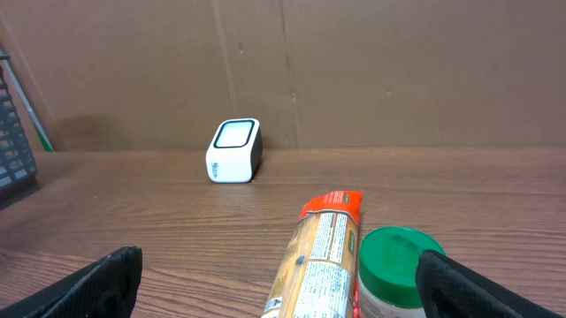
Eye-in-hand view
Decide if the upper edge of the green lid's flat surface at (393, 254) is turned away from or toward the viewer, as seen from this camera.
Away from the viewer

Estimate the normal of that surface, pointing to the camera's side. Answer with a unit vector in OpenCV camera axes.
(-0.13, -0.89, -0.44)

